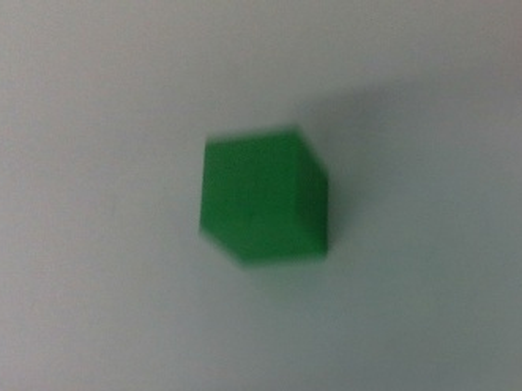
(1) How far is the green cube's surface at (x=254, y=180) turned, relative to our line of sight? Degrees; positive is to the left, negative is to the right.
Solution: 22
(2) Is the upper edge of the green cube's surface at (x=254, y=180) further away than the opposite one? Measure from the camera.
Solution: Yes
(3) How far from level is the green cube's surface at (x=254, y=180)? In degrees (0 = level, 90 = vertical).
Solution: 5 degrees
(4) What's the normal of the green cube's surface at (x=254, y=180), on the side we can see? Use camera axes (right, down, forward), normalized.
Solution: [-0.35, -0.33, -0.87]
